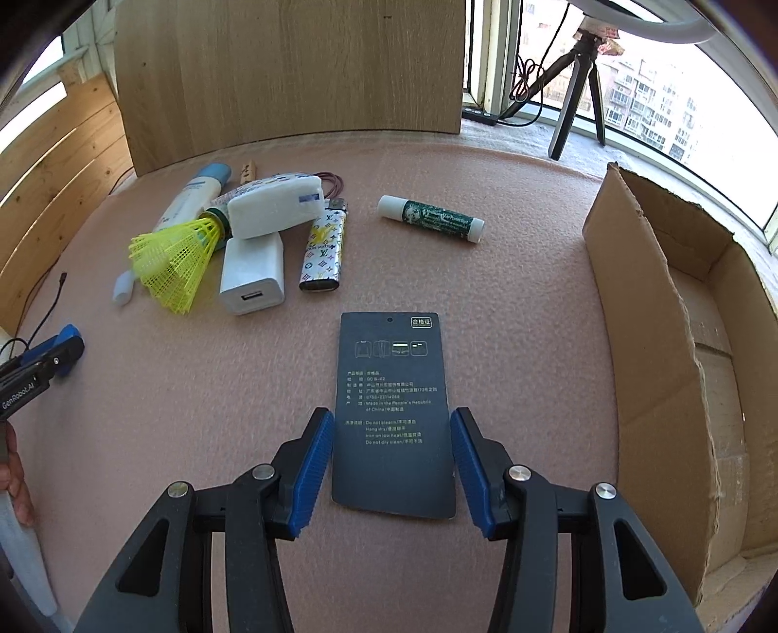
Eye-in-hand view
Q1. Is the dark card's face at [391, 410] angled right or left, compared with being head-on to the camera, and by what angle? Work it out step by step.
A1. Normal (right, down, forward): [-0.02, -0.59, -0.81]
Result: left by 1°

